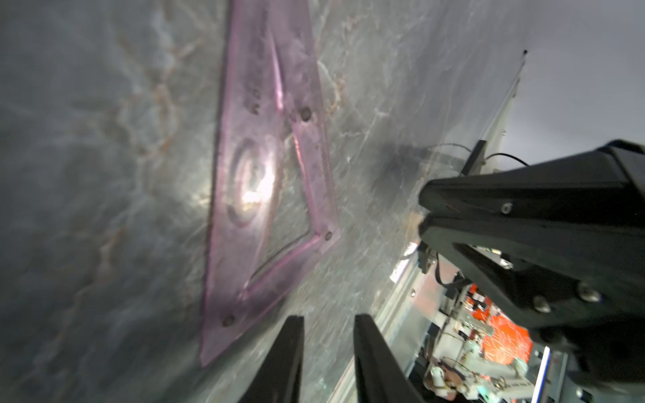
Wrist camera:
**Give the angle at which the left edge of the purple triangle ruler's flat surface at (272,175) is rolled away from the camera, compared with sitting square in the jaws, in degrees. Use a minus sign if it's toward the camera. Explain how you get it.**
Normal (right, down, forward): [0.72, 0.34, -0.61]
Line between the fingertips: [1.00, 0.00, -0.01]
Result: -46

